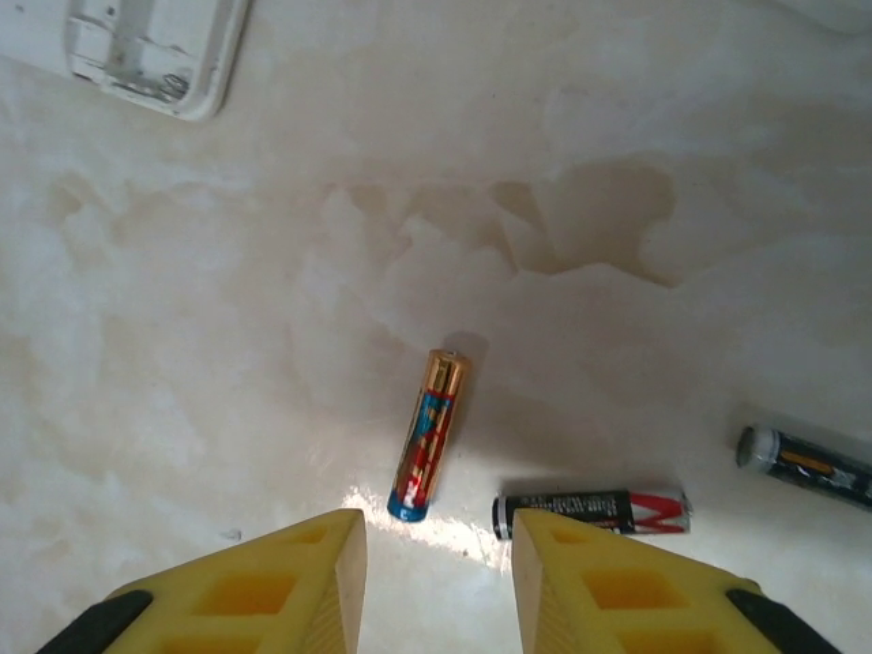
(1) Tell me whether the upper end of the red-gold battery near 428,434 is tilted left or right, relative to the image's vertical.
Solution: Right.
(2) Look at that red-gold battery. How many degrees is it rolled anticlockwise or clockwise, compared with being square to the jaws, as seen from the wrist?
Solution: 15 degrees clockwise.
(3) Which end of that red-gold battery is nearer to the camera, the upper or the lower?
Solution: The upper end.
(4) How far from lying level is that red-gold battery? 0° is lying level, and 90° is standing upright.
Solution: 1 degree.
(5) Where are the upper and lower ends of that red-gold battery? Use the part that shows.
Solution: 449,351 and 406,522
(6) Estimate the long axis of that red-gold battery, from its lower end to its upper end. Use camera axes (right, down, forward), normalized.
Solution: [0.24, -0.96, -0.13]
